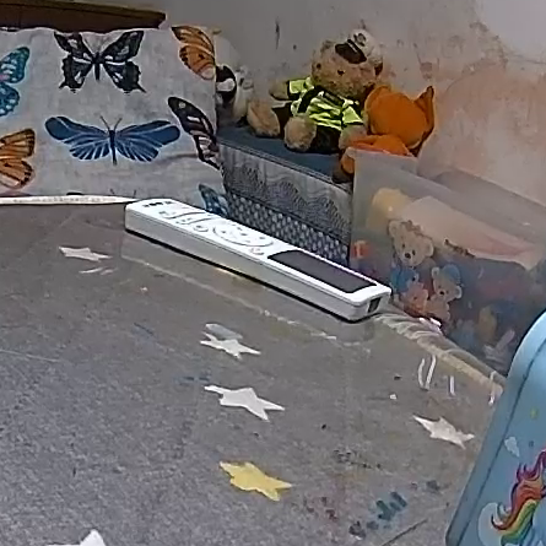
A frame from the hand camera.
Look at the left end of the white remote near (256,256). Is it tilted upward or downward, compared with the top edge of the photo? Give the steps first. Ends: left (127,207); right (383,311)
Result: Upward
